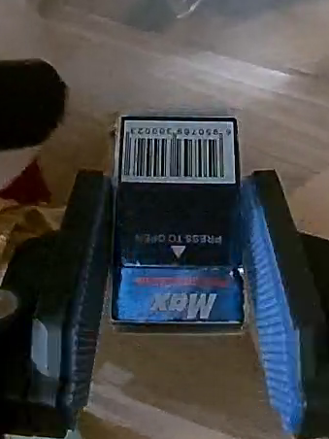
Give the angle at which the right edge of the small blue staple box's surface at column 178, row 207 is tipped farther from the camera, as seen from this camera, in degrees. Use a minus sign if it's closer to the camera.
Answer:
2
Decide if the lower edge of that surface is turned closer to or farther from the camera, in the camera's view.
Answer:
Closer to the camera.
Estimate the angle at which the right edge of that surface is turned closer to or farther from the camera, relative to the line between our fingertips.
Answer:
Farther from the camera by 1°.
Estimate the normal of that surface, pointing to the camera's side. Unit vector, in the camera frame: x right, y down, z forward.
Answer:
[0.02, -0.33, -0.94]
